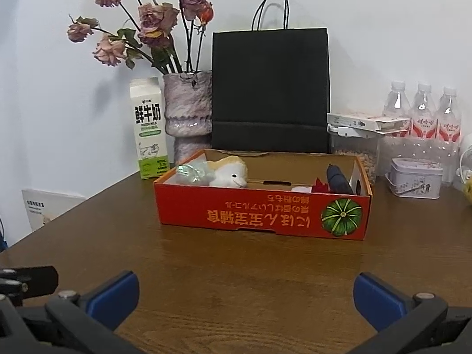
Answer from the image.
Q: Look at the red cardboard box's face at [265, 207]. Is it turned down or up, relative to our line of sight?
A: down
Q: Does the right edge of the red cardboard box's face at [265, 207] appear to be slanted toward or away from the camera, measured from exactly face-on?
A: toward
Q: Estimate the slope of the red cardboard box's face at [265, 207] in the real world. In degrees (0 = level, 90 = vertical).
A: 88 deg
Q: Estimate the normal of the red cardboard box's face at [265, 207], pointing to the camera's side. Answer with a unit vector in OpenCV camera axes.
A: [-0.25, 0.35, -0.90]
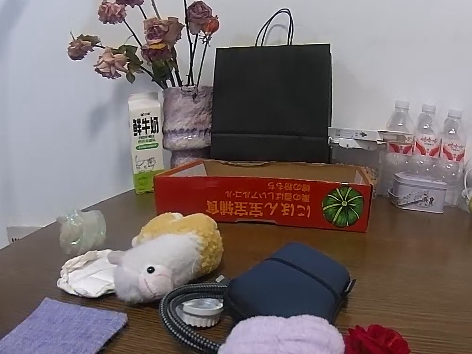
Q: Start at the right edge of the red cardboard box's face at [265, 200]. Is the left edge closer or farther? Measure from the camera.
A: farther
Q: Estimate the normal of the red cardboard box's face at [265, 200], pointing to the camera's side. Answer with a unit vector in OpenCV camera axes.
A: [-0.25, 0.19, -0.95]
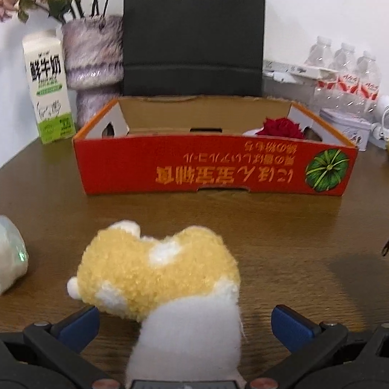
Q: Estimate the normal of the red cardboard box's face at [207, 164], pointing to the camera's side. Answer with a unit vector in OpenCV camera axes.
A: [0.05, 0.56, -0.83]
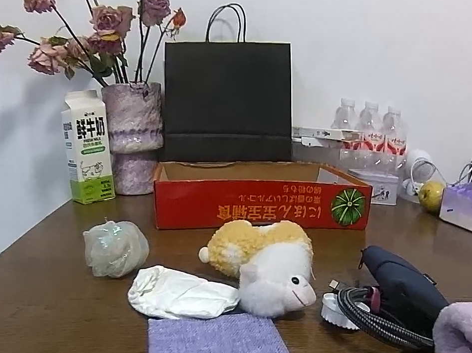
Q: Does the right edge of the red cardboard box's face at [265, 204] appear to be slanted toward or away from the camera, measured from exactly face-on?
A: away
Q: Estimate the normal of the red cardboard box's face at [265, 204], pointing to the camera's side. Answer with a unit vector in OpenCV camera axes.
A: [0.15, 0.20, -0.97]
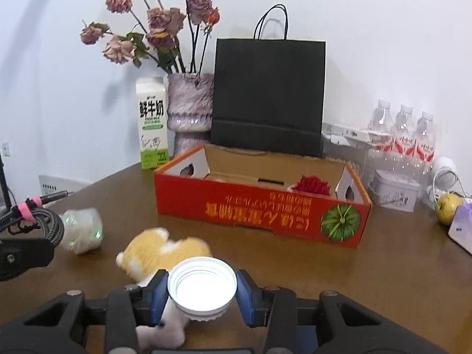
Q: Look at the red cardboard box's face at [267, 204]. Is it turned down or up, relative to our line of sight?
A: down
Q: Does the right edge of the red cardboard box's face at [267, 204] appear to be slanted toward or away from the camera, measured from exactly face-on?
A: toward
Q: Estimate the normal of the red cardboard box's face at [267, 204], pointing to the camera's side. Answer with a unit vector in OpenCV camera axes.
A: [-0.23, 0.33, -0.91]
